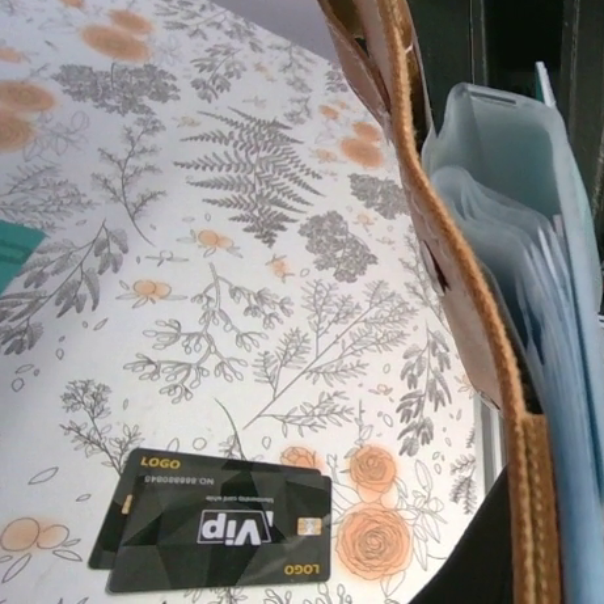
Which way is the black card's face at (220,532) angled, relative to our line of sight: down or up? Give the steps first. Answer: Normal (right, down, forward): x=0.28, y=-0.64, z=-0.71
Result: up
